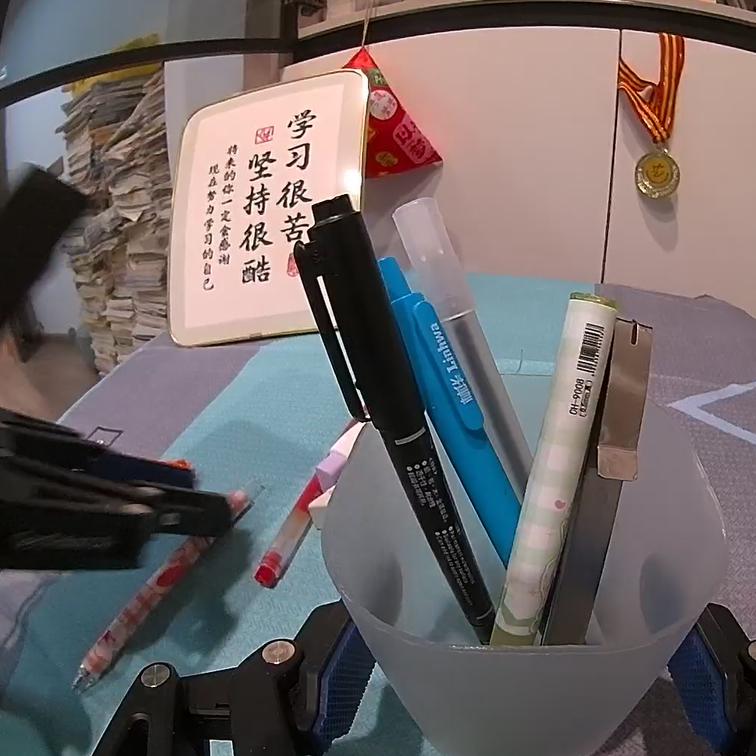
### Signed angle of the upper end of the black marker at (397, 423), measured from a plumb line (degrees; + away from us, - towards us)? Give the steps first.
Ends: upper (318, 202); lower (496, 638)
Axis, lower to upper (right, down, forward): x=-0.37, y=-0.91, z=-0.18
Up: x=-0.15, y=-0.86, z=-0.49
Result: 18

